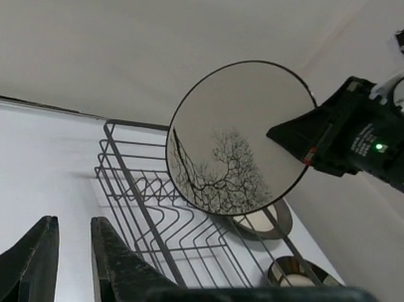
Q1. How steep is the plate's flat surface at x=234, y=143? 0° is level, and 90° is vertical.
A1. 73°

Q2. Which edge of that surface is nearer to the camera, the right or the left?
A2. right

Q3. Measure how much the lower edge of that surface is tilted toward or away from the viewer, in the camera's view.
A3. toward by 15°

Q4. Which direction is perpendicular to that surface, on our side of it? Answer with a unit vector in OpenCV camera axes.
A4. (-0.46, -0.22, -0.86)

